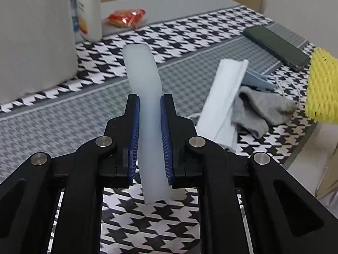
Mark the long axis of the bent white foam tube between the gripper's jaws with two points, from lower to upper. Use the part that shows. 156,202 and 143,43
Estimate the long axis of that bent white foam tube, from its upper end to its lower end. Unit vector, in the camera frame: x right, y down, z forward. [0.11, 0.96, -0.26]
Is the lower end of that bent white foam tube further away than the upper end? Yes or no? no
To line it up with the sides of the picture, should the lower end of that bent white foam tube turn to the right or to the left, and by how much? turn it 4 degrees to the left
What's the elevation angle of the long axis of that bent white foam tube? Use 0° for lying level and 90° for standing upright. 19 degrees
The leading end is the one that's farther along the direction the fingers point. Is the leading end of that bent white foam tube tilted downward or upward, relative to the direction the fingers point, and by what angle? 37 degrees upward
